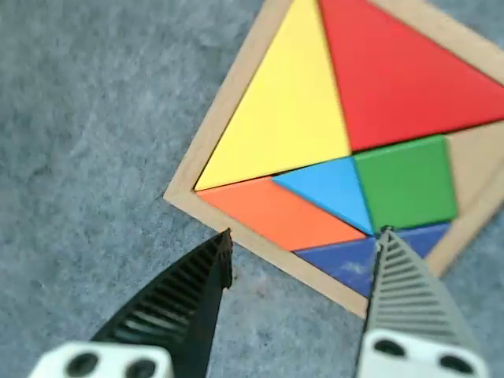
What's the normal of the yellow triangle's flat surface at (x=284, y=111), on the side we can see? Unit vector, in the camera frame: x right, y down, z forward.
(-0.15, 0.25, -0.96)
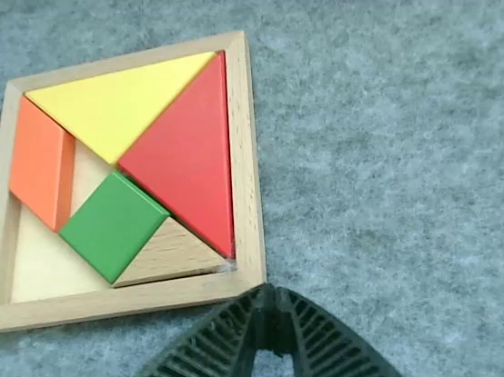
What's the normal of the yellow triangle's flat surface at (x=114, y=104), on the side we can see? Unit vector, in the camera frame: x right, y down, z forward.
(-0.28, -0.39, -0.88)
